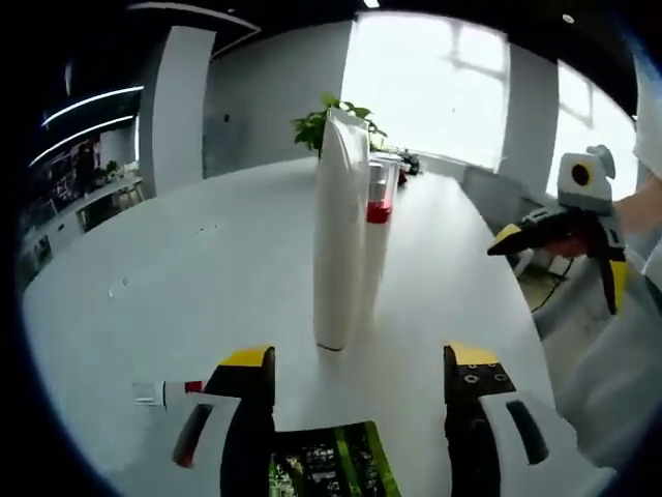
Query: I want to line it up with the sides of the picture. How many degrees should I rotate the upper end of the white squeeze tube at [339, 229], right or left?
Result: turn it left by 1°
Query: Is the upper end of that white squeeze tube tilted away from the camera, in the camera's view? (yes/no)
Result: no
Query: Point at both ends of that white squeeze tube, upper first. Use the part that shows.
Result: [343, 109] and [338, 350]
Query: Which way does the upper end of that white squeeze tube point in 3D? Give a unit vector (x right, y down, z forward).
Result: (0.00, -0.85, -0.53)
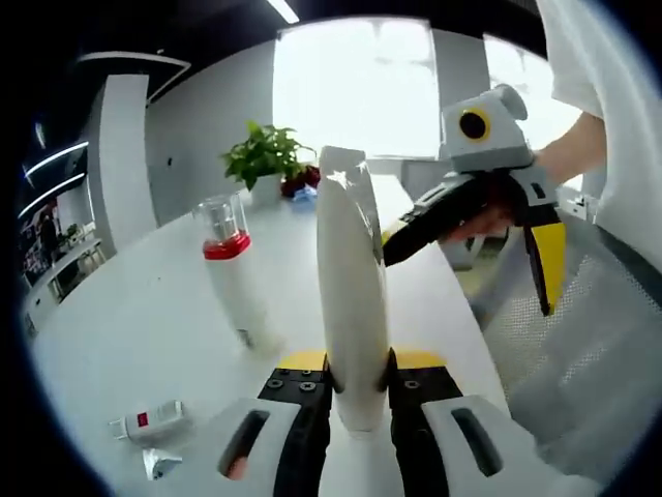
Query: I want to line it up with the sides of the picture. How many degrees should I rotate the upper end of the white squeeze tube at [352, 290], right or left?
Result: turn it right by 4°
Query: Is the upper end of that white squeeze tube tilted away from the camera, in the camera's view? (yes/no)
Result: no
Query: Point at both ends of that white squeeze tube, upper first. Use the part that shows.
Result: [342, 145] and [364, 434]
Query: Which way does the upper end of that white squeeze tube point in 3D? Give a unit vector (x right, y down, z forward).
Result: (-0.09, -0.99, -0.15)
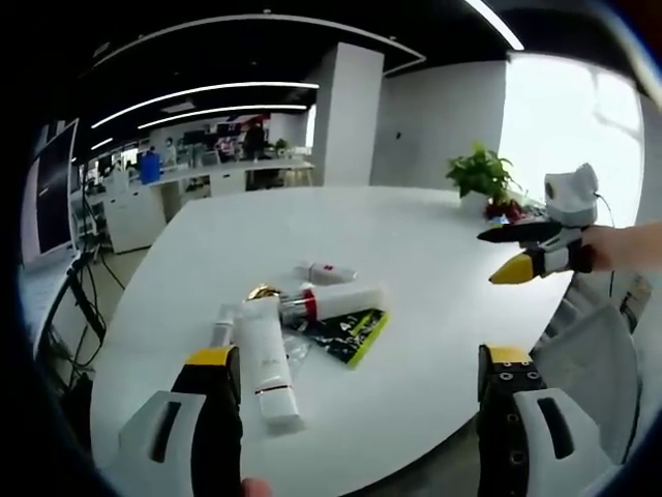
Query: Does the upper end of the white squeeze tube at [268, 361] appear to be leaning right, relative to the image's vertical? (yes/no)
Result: no
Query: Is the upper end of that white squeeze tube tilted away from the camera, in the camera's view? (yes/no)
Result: yes
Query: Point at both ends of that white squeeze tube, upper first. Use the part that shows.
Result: [259, 297] and [282, 423]
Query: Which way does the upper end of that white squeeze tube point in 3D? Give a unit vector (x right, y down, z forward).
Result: (-0.31, -0.45, 0.84)
